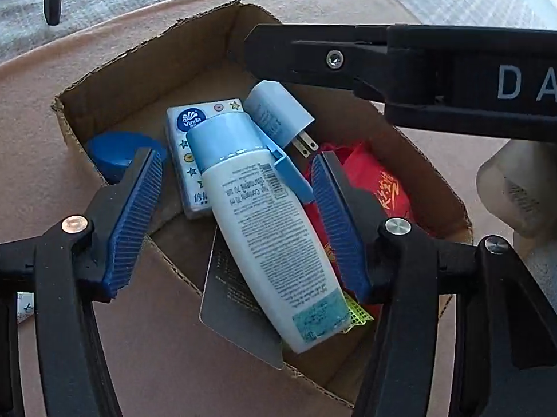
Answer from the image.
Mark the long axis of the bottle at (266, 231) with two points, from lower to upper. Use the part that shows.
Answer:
(323, 342) and (213, 116)
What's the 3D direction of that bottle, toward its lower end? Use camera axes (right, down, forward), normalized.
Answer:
(0.44, 0.89, -0.14)
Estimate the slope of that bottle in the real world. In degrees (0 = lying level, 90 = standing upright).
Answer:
3°
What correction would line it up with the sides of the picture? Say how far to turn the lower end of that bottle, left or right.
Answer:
turn it left by 26°
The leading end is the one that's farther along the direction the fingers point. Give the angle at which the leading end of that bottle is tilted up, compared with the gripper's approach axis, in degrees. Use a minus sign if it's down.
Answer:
38
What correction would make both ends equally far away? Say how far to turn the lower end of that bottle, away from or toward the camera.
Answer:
turn it away from the camera by 7°
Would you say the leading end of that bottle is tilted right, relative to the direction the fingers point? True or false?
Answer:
false
